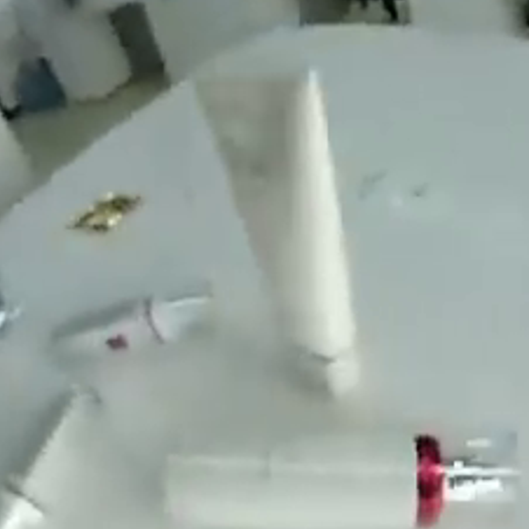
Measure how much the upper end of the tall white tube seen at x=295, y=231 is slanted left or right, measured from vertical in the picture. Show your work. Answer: Ends: upper x=249, y=70; lower x=332, y=395
Result: left by 14°
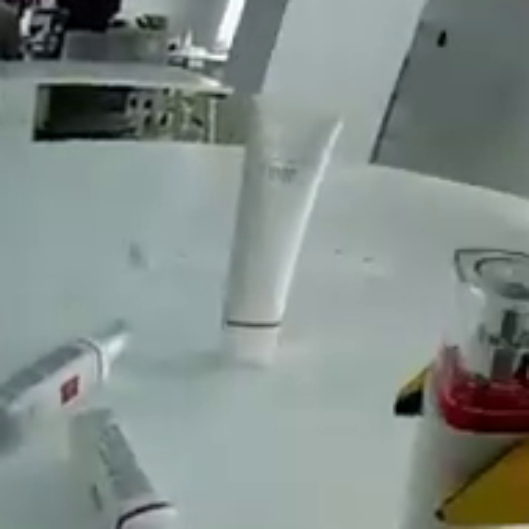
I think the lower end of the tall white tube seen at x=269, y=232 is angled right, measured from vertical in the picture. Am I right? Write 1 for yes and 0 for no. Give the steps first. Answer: Ends: lower x=244, y=361; upper x=301, y=104
Result: 0
